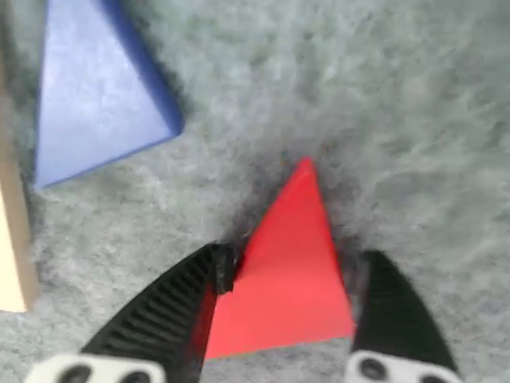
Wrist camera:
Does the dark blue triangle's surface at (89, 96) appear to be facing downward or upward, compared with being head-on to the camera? down
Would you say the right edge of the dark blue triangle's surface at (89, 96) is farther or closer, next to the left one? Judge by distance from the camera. closer
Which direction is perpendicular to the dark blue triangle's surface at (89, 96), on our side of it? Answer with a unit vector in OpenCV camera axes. (-0.11, 0.52, -0.85)
